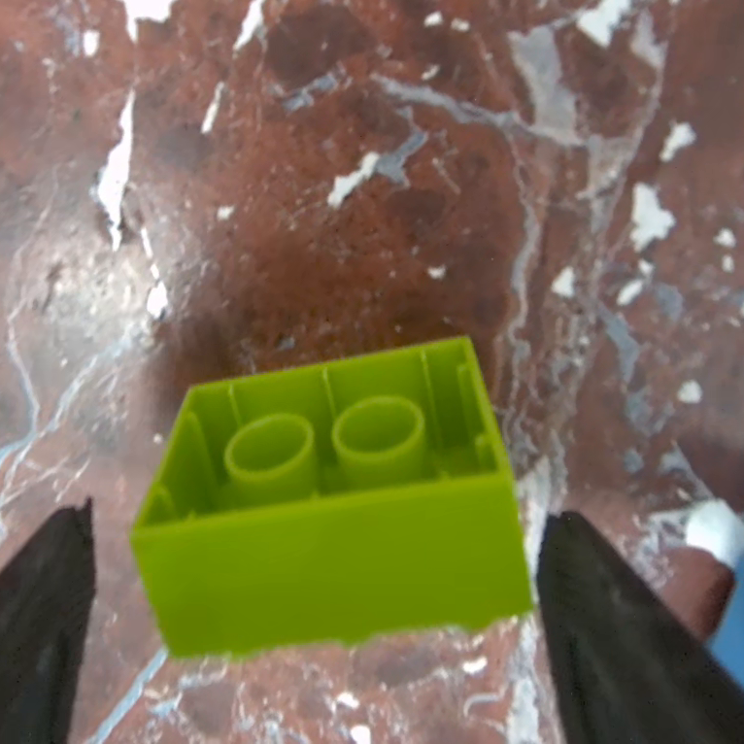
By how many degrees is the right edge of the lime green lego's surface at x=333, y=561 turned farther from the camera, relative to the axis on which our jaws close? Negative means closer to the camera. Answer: -4
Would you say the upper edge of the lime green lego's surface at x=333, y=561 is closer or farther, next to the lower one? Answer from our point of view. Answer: closer
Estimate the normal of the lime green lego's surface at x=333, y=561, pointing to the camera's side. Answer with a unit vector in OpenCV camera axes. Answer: (0.03, 0.53, -0.85)
